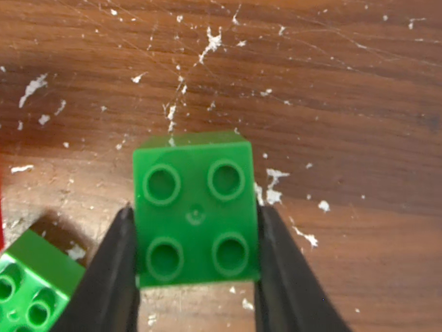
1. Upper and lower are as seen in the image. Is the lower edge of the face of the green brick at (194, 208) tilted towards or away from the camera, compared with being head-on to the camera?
Away.
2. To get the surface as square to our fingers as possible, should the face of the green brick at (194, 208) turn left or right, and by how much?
0 deg.
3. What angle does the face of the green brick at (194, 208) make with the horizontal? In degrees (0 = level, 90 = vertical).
3 deg.
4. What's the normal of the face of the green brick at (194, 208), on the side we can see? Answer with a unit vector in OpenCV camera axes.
x=0.09, y=0.20, z=-0.98
